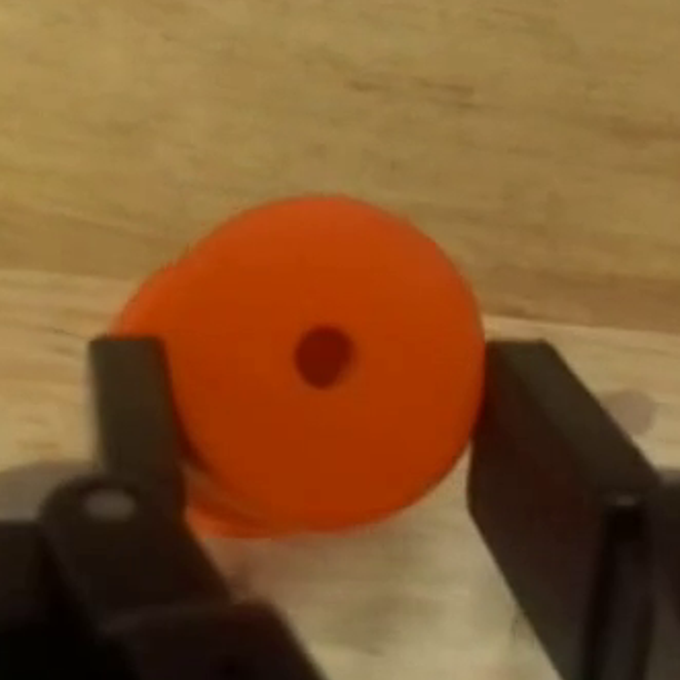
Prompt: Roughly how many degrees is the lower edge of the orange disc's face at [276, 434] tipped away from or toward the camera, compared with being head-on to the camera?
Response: 1 deg toward the camera

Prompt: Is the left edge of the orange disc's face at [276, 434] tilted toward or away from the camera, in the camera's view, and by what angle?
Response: 6 deg toward the camera

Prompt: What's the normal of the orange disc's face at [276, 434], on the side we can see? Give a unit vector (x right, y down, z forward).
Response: (0.14, -0.08, -0.99)

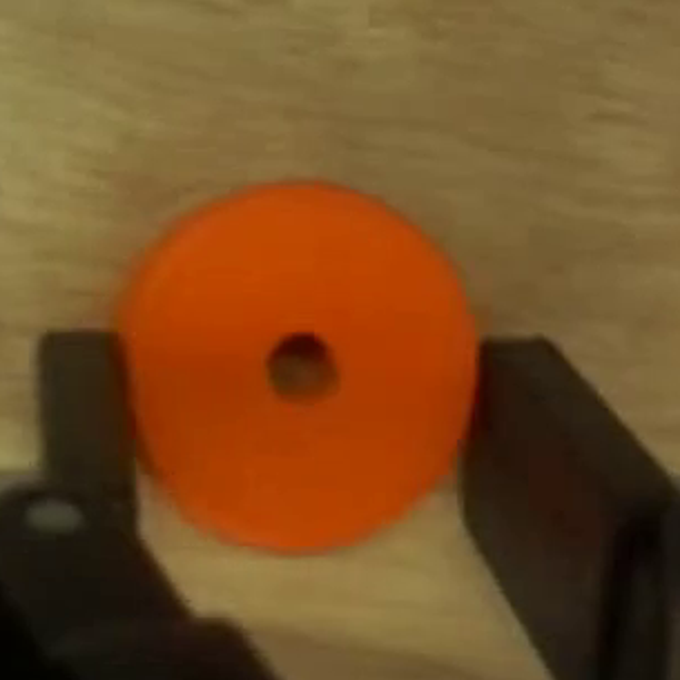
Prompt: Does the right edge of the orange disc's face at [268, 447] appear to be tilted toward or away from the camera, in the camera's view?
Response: away from the camera

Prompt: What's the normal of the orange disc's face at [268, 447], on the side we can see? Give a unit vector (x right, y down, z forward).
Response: (0.21, 0.07, -0.98)

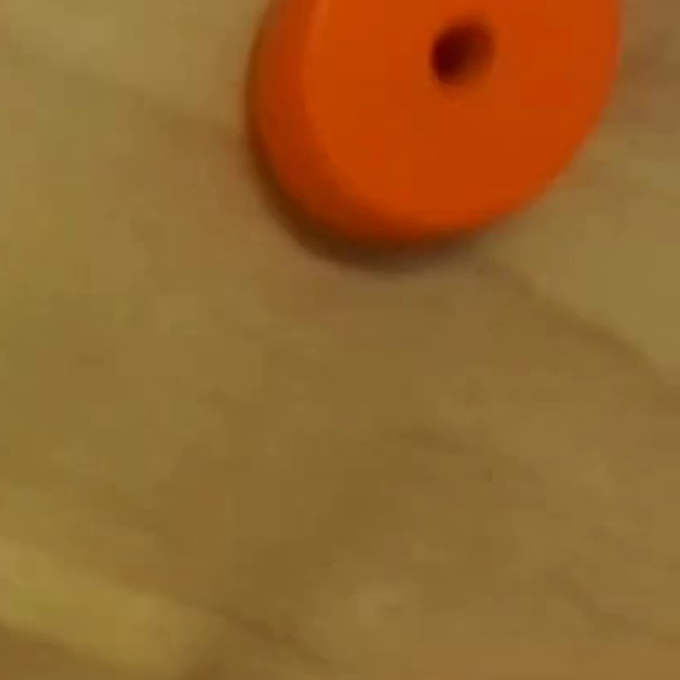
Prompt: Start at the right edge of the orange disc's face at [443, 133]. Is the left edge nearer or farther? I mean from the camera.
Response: nearer

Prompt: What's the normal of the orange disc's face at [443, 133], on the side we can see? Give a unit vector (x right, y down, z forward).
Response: (0.53, 0.04, -0.85)

